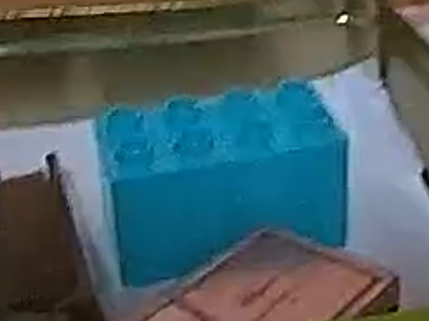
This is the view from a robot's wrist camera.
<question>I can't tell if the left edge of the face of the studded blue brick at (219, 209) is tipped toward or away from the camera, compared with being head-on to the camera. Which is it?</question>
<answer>toward</answer>
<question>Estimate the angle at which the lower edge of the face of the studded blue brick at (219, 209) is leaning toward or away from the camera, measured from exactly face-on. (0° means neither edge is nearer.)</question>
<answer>34 deg away</answer>
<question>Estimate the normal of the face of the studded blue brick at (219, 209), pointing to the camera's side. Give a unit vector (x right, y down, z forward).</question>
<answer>x=0.22, y=0.50, z=-0.84</answer>
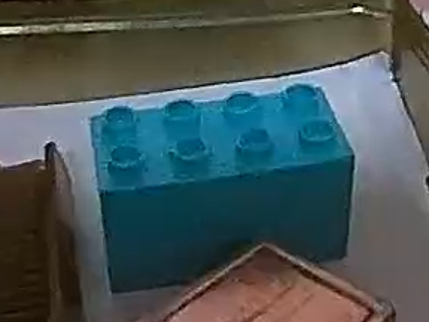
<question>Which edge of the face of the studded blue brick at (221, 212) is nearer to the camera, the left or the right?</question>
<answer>left</answer>
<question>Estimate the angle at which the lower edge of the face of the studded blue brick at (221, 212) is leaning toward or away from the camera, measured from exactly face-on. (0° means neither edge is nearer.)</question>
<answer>40 deg away</answer>
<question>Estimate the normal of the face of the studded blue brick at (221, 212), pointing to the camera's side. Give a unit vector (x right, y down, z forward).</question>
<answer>x=0.16, y=0.59, z=-0.79</answer>
